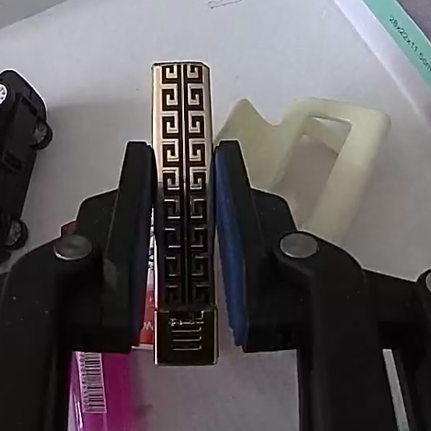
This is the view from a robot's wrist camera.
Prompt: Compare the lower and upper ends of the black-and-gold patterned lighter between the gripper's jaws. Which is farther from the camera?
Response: upper

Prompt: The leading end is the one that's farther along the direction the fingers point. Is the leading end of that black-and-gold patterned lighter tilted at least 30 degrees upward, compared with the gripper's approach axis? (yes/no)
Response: yes

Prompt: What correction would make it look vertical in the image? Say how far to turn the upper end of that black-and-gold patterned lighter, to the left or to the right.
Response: turn it 1 degree right

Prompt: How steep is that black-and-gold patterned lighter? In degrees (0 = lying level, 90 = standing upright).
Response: 8 degrees

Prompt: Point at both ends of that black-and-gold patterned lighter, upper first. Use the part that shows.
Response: 178,61 and 185,366

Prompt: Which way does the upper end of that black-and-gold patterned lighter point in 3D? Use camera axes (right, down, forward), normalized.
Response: [-0.05, -0.99, 0.14]

